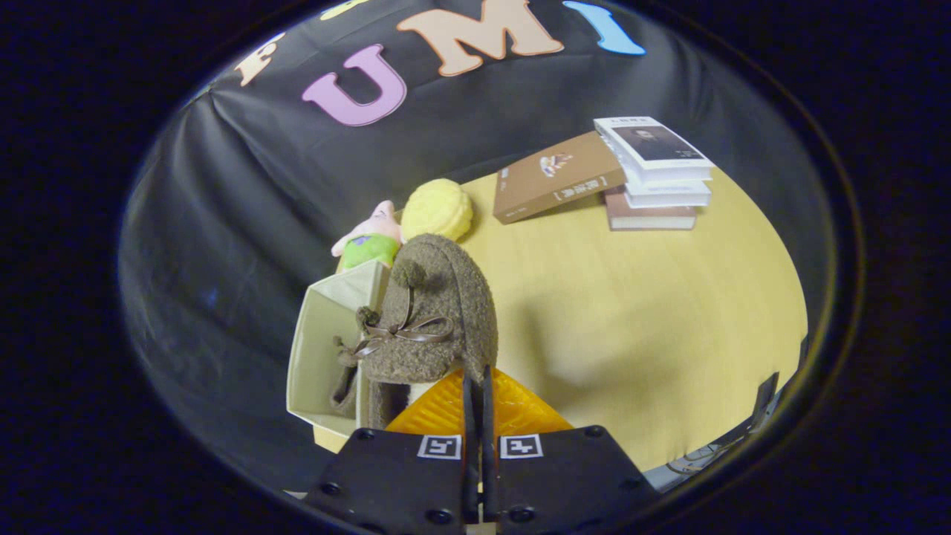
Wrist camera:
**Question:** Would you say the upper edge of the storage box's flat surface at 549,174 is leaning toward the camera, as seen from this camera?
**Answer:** no

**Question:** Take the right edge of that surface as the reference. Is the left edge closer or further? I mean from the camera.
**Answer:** further

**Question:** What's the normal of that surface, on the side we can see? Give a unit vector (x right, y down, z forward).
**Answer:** x=-0.65, y=-0.43, z=-0.63

